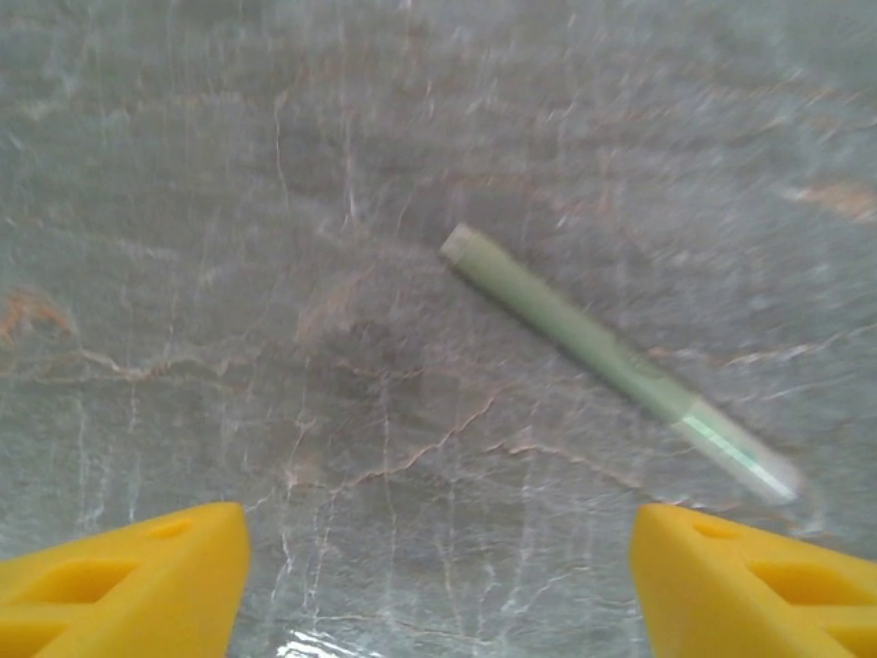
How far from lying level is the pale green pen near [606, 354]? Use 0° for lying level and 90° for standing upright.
3 degrees
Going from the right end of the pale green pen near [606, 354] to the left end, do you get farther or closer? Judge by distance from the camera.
closer
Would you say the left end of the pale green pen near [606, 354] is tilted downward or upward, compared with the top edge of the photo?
up
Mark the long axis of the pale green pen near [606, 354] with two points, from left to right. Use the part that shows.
[449, 236] and [796, 498]
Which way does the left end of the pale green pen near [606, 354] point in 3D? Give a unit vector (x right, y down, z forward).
x=-0.80, y=-0.59, z=-0.11
